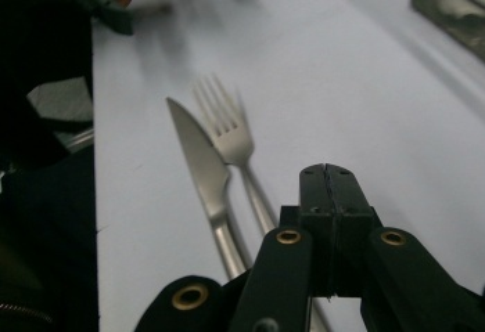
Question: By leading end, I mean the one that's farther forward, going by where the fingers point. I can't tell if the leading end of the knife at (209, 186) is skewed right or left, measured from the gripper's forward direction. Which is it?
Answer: Left.

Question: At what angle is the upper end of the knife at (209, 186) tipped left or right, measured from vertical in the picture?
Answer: Left by 18 deg.

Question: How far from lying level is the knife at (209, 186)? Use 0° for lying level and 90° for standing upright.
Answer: 0 deg.

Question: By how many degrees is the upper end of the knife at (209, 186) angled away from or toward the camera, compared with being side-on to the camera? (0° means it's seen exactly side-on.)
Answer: Away from the camera by 40 deg.

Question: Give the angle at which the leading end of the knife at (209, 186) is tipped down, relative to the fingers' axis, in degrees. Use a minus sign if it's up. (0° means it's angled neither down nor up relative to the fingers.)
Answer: -35

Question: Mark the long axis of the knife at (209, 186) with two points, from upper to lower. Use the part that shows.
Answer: (180, 95) and (238, 276)

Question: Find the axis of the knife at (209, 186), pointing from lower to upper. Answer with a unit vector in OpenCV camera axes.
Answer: (-0.30, -0.73, 0.61)

